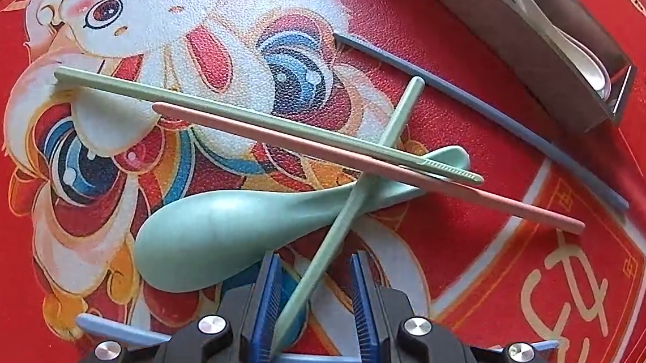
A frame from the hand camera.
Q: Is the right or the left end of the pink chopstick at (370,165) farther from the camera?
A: The right end
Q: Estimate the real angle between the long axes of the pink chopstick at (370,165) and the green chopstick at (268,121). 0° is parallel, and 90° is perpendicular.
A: 6 degrees
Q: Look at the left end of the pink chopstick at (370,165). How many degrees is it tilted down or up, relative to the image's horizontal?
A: Up by 16 degrees
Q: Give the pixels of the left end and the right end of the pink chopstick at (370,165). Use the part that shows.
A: (152,105) and (583,230)
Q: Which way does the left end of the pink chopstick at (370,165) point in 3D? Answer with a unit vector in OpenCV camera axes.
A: x=-0.96, y=-0.27, z=-0.09
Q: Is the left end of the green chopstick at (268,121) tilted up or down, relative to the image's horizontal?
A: Up
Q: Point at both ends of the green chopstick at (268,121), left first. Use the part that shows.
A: (54,72) and (482,182)
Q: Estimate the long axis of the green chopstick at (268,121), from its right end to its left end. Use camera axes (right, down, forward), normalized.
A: x=-0.96, y=-0.27, z=0.02
